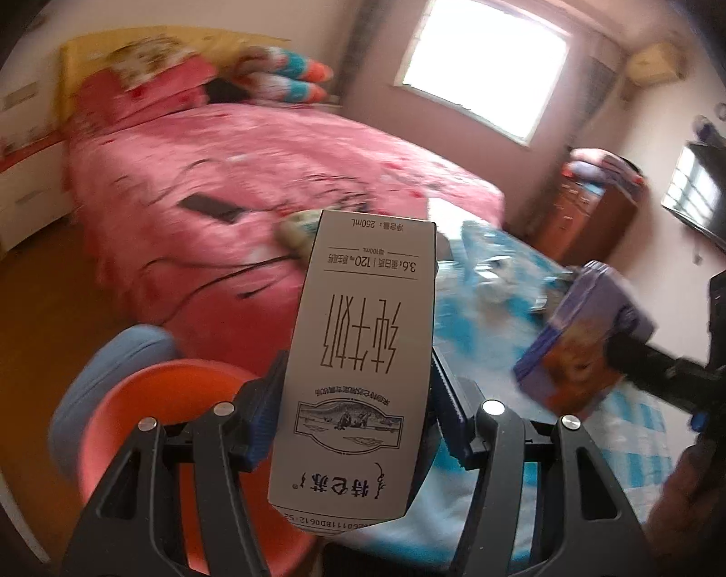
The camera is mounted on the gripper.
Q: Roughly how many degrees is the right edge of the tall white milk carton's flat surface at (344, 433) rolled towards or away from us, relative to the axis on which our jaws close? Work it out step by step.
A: Normal (right, down, forward): x=0.00, y=-0.32, z=-0.95
Line between the fingertips: x=1.00, y=0.01, z=0.03
Result: 2° towards us
